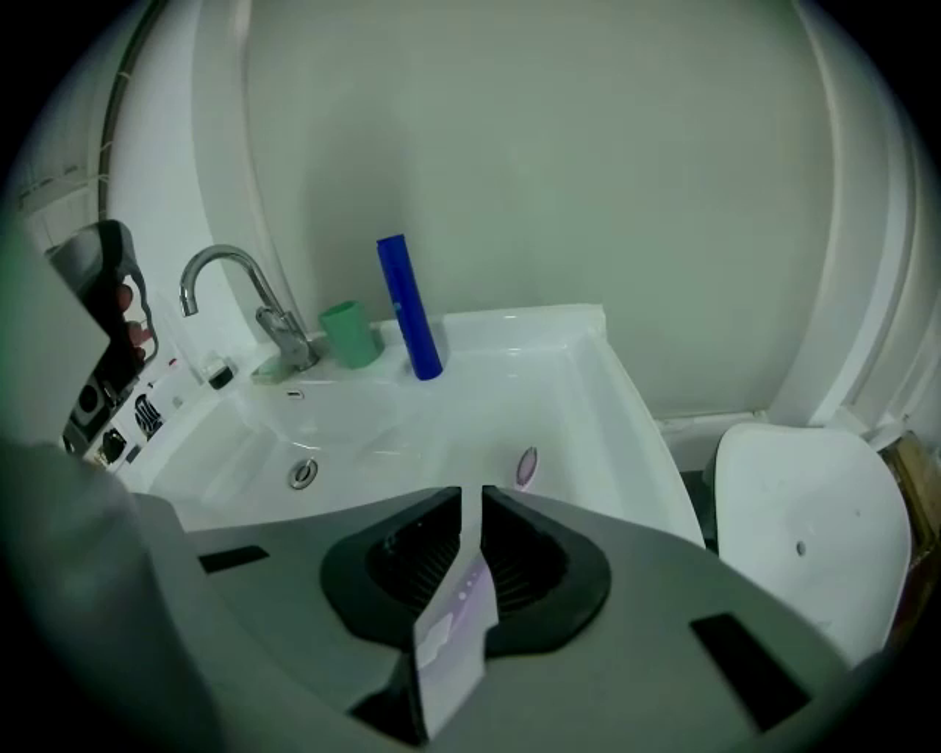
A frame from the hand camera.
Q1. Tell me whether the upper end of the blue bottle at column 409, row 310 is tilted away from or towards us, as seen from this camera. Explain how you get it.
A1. Ends: upper column 387, row 237; lower column 431, row 379
Axis, lower to upper (right, down, forward): x=-0.16, y=-0.79, z=-0.60
Result: Towards

